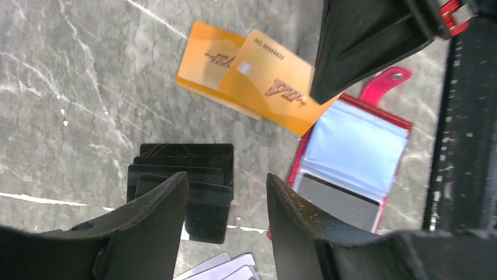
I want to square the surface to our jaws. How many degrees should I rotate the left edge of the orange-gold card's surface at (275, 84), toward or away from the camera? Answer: Turn it 3° toward the camera
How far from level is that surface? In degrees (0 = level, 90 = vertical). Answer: 40°
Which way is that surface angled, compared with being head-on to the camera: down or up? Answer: Down
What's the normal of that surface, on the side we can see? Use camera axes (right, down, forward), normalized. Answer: x=-0.02, y=0.59, z=-0.81
